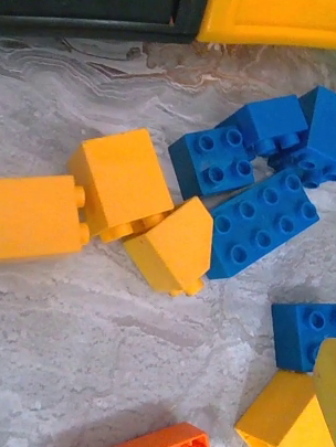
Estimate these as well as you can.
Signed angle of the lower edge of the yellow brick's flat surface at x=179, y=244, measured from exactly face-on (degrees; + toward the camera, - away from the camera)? 8
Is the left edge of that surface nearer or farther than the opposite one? Nearer.
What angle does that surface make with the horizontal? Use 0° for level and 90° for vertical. 1°.
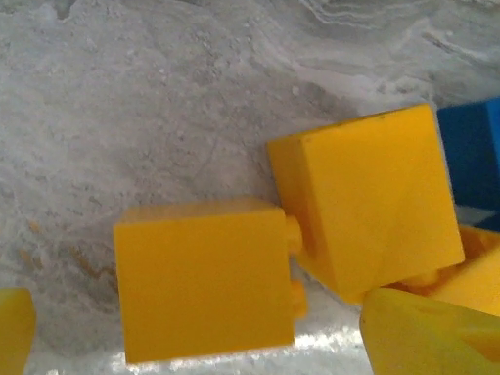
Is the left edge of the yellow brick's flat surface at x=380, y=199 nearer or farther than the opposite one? Nearer.
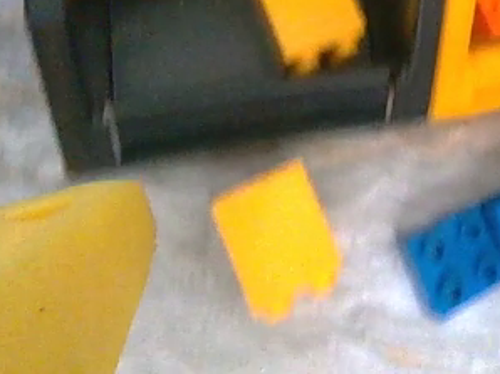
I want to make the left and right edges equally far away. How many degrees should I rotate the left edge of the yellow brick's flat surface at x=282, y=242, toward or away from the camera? Turn it 5° away from the camera.
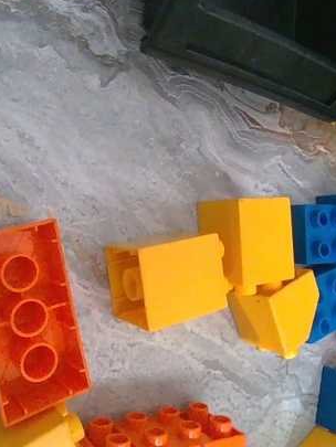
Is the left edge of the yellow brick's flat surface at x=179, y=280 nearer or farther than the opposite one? Nearer.
